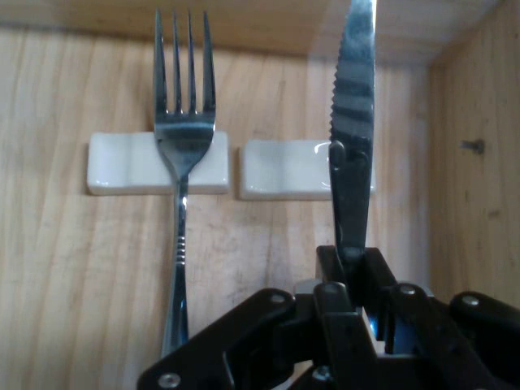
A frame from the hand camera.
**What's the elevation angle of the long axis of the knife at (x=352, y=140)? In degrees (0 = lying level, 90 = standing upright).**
23°.

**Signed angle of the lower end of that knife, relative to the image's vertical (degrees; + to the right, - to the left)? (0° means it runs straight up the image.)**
-2

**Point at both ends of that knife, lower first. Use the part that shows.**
(x=348, y=270) and (x=357, y=0)

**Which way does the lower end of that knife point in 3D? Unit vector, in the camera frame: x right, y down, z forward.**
x=0.00, y=0.99, z=0.15

